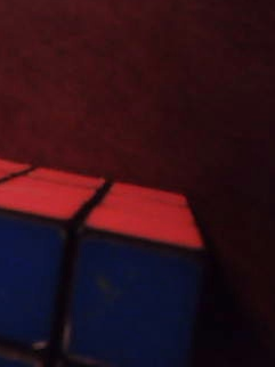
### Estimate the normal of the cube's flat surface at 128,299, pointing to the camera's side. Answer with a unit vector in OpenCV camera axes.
(0.00, 0.08, -1.00)

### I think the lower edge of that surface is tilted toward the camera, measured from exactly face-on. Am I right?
No

